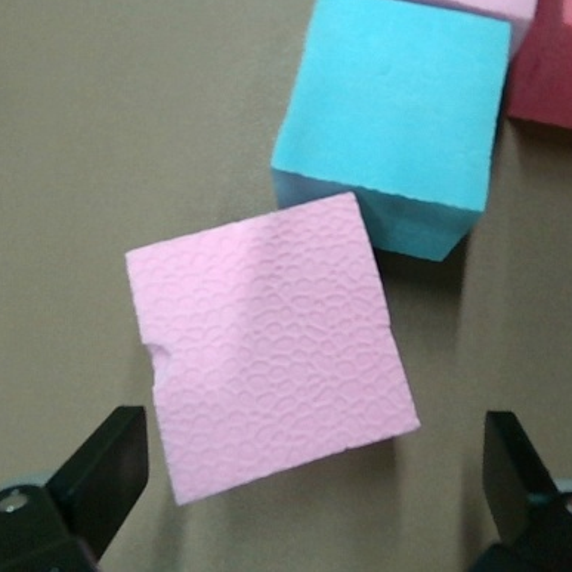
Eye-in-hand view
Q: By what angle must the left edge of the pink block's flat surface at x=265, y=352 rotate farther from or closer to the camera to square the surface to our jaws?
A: Turn it farther from the camera by 4 degrees
